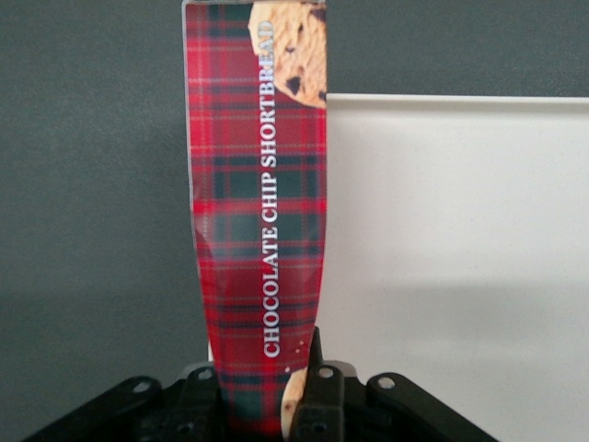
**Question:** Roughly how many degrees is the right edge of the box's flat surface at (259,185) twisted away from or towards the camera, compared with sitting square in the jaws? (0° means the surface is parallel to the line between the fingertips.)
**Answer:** 1° away

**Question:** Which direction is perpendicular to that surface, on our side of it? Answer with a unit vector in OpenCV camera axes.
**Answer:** [0.02, 0.14, -0.99]

